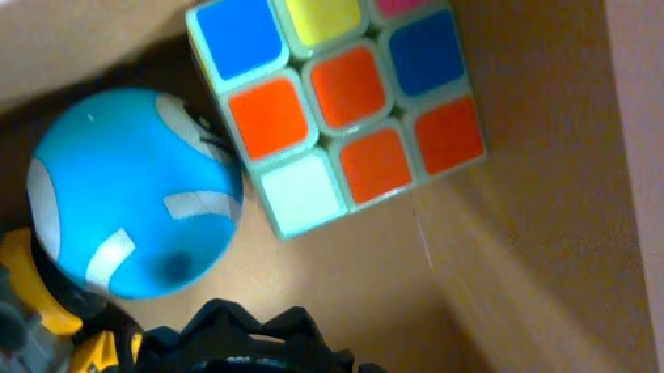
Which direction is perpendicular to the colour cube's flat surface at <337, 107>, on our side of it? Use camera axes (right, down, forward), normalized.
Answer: [0.28, 0.11, -0.95]
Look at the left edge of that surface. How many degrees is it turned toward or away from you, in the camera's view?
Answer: 17° toward
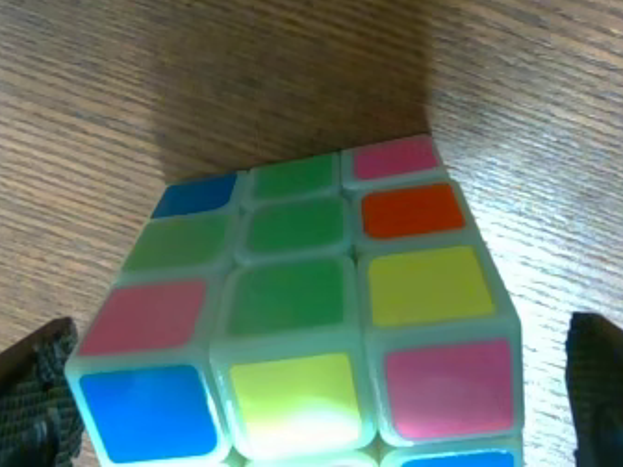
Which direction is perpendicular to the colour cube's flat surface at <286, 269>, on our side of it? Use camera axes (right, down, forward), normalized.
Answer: [-0.17, -0.85, -0.50]
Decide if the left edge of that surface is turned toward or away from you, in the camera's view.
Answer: away
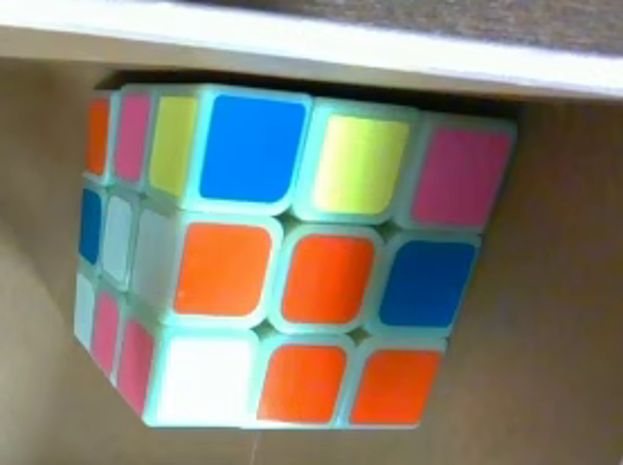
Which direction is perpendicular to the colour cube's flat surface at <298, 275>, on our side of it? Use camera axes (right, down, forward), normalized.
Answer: [0.48, 0.22, -0.85]
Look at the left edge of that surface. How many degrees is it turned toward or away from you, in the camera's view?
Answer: 29° toward
